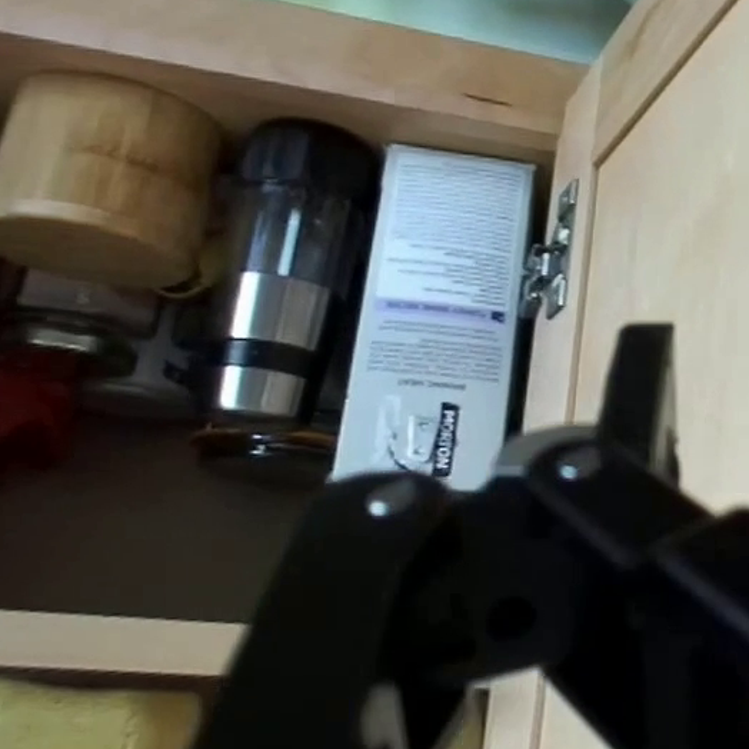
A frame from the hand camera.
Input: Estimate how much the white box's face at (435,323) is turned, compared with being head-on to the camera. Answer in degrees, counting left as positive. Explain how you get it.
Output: Normal (right, down, forward): x=-0.05, y=-0.22, z=-0.97
Result: 0
